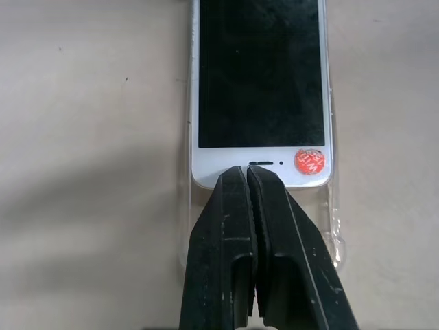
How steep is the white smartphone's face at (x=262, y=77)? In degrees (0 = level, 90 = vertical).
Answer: 11 degrees
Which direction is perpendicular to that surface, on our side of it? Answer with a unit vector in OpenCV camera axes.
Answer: [-0.09, -0.04, -1.00]
